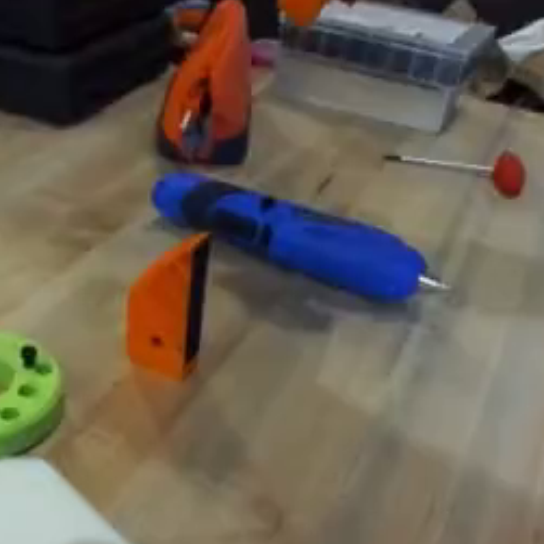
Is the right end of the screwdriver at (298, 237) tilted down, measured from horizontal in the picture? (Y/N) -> Y
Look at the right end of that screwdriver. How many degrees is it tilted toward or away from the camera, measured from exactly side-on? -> Toward by 22°
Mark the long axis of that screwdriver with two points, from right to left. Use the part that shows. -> (446, 290) and (155, 186)
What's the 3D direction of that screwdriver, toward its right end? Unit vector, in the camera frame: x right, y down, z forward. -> (0.87, 0.34, -0.37)
